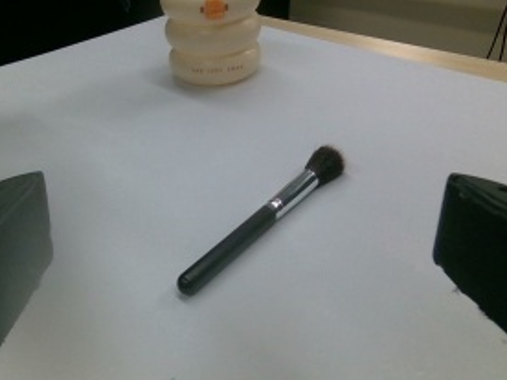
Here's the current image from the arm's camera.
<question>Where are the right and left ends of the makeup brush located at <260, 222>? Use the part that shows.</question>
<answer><340, 154> and <180, 290></answer>
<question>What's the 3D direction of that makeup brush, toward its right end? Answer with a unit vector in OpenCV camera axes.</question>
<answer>(0.65, -0.50, 0.58)</answer>
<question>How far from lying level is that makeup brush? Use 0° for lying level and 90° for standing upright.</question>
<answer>1°</answer>
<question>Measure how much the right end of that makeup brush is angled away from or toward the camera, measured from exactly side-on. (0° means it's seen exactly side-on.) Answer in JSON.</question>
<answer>{"direction": "away", "degrees": 35}</answer>
